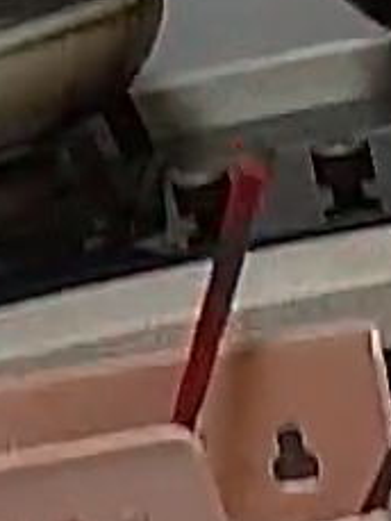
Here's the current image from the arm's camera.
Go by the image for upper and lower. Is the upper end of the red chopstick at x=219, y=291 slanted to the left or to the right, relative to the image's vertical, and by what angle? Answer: Right by 15 deg.
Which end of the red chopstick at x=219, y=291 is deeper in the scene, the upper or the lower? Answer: Lower.
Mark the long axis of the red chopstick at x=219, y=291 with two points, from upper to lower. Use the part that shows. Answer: x=255, y=155 and x=183, y=427
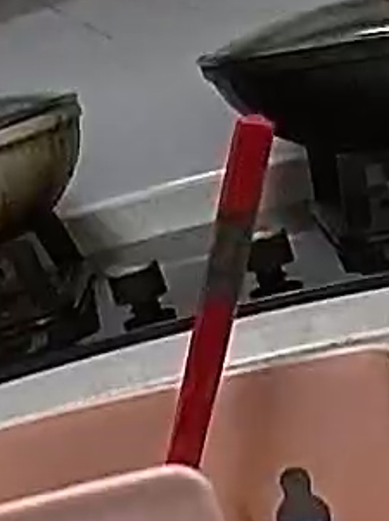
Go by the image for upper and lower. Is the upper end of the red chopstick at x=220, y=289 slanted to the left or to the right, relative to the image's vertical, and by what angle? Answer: Right by 12 deg.
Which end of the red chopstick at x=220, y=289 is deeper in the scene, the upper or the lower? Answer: Lower.
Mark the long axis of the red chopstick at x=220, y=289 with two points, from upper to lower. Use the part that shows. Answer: x=256, y=115 and x=182, y=466
